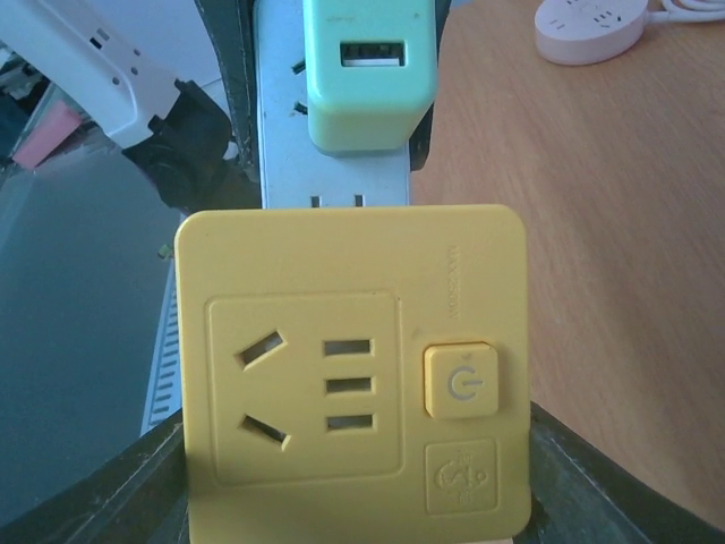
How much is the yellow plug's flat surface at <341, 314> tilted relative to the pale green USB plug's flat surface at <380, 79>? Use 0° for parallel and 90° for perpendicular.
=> 9 degrees
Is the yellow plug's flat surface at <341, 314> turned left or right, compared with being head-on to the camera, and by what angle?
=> right by 4 degrees
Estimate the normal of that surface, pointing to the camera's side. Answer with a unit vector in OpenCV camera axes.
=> (0.11, 0.01, -0.99)
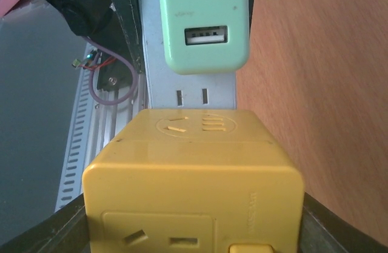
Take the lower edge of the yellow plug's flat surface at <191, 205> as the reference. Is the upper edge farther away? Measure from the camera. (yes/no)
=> no
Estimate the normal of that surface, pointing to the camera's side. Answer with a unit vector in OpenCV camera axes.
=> (-0.03, 0.28, -0.96)
